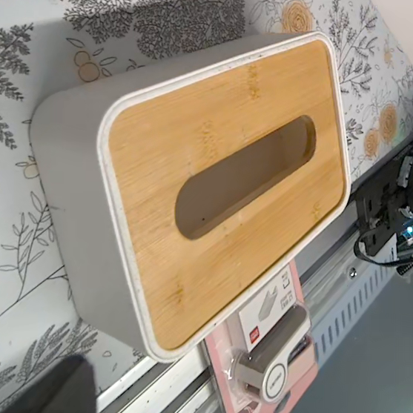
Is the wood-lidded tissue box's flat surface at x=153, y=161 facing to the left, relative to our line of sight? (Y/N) N
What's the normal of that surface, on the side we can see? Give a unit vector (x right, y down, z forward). x=0.68, y=0.16, z=-0.72
